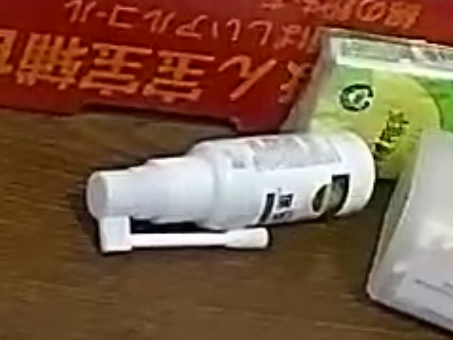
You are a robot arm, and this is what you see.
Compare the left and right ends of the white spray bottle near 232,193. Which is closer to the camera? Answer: left
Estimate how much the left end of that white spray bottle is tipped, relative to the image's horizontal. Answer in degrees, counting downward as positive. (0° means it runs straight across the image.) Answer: 11
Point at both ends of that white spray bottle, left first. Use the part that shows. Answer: 87,222 and 376,163
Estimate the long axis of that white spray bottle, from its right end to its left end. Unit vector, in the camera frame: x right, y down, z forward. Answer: (-0.89, 0.17, -0.43)
